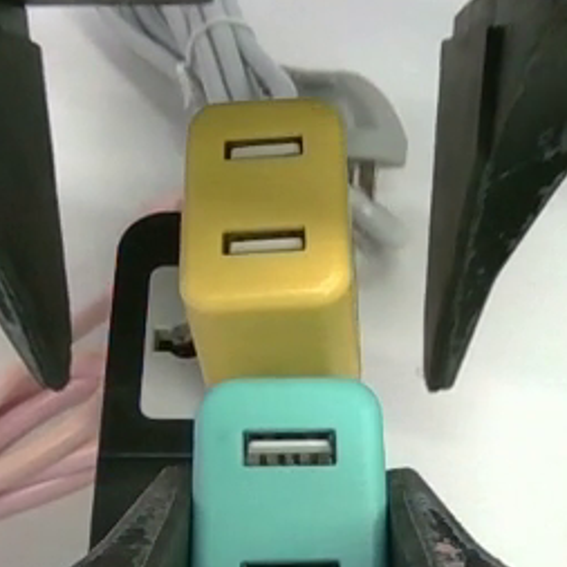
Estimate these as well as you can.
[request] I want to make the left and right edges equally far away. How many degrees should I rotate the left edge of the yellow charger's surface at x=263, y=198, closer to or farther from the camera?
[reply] Turn it closer to the camera by 7 deg
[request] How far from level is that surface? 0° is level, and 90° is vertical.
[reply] 10 deg
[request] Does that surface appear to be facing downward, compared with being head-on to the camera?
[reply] Nope
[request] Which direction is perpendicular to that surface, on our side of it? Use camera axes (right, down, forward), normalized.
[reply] [-0.08, -0.49, -0.87]
